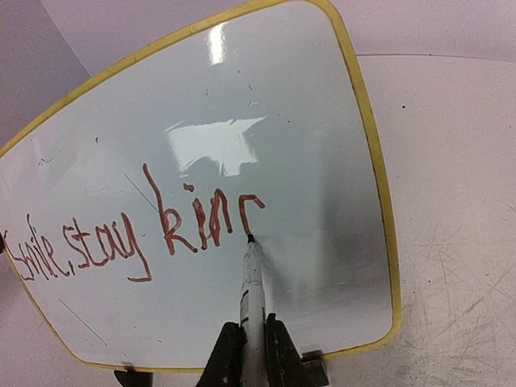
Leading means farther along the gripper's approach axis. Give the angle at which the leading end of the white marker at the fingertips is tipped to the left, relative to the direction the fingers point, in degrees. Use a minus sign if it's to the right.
0
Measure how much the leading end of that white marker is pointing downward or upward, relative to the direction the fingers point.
down by 10°
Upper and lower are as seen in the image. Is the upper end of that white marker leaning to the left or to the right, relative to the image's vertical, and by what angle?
left by 1°
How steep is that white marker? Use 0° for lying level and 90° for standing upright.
33°
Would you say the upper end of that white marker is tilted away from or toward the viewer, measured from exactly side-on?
away
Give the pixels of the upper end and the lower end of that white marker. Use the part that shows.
(252, 234) and (255, 386)
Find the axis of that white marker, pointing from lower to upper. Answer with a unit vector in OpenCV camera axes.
[-0.03, -0.28, 0.96]
